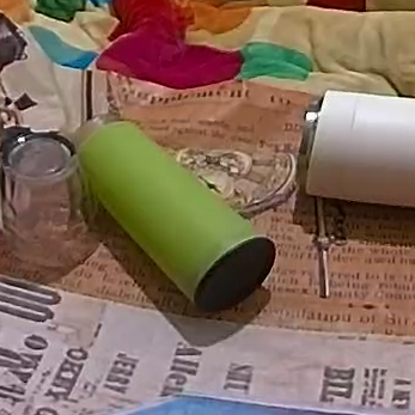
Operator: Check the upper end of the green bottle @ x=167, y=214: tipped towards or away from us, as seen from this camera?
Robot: Away.
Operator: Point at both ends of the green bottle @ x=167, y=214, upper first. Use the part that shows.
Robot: x=88, y=129 and x=250, y=295
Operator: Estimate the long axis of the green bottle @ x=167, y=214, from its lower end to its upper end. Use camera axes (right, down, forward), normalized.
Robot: (-0.59, -0.60, 0.54)
